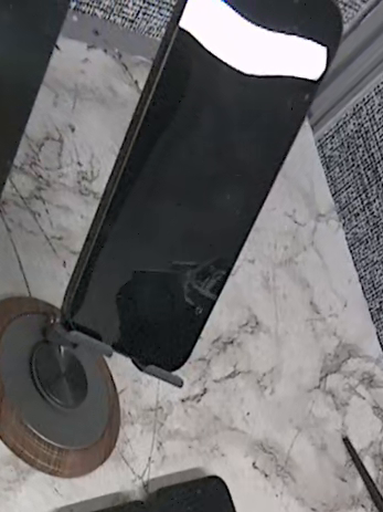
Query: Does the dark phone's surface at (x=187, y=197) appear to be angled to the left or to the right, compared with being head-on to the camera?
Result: To the right.
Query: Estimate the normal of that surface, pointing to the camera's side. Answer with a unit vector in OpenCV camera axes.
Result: (0.43, 0.31, -0.85)
